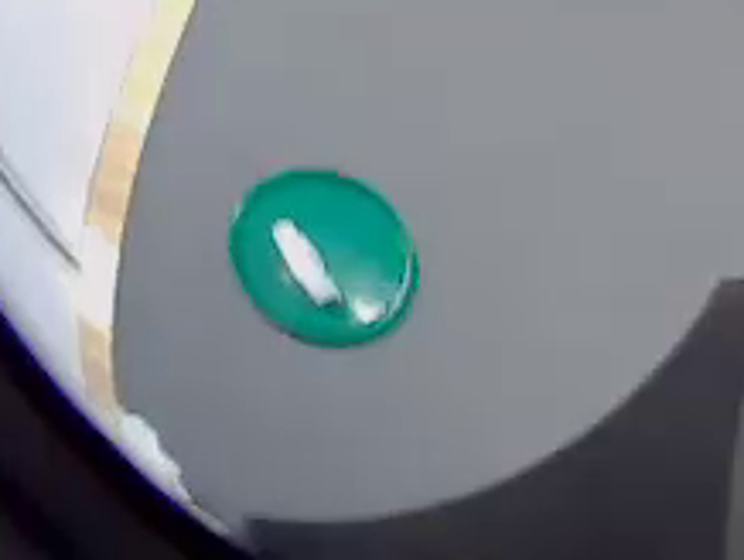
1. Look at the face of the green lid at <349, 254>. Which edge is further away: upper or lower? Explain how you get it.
Normal (right, down, forward): x=-0.32, y=-0.46, z=-0.83
Result: The upper edge
